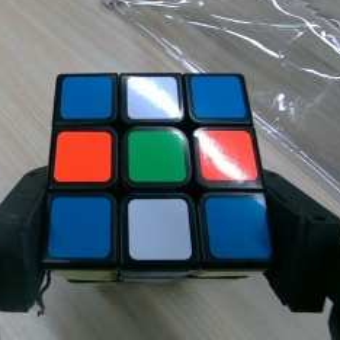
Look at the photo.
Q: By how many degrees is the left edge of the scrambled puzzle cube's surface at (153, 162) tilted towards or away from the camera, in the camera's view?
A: Towards the camera by 4°.
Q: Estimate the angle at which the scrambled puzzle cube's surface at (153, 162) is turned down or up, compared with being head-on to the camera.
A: Up by 23°.
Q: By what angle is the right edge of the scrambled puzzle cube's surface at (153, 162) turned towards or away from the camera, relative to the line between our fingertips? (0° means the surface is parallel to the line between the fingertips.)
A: Towards the camera by 2°.
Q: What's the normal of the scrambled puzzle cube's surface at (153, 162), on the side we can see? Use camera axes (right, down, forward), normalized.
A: (0.12, -0.37, -0.92)
